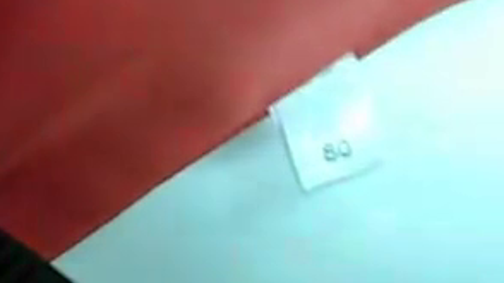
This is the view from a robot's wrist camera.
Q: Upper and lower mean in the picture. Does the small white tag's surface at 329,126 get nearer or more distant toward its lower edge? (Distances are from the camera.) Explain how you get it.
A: Normal (right, down, forward): [0.34, 0.39, -0.86]
Result: more distant
